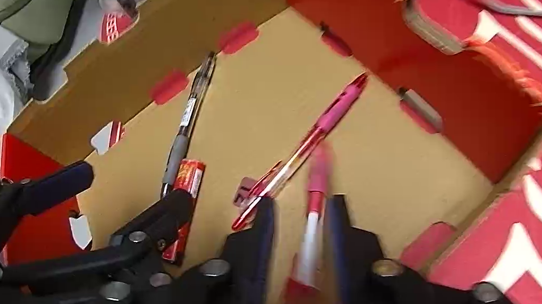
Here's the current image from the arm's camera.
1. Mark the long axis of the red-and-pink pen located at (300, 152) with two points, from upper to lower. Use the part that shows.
(368, 75) and (231, 227)
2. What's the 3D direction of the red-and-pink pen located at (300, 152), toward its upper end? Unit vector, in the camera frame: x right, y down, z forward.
x=0.68, y=-0.73, z=0.08
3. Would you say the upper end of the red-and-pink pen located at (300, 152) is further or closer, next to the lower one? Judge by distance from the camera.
Further.
